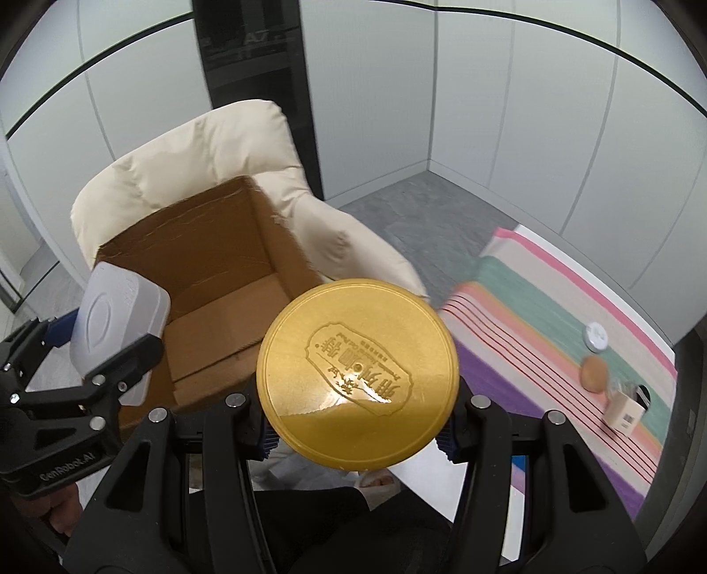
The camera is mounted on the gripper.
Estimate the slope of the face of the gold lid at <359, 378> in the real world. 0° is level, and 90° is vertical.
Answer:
14 degrees
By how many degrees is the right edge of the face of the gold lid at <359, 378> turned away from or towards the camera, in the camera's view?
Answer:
Towards by 2 degrees
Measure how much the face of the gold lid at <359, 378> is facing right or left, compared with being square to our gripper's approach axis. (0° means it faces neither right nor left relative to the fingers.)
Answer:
Left by 4 degrees
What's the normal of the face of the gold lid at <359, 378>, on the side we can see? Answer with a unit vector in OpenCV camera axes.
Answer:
[-0.05, -0.40, -0.91]
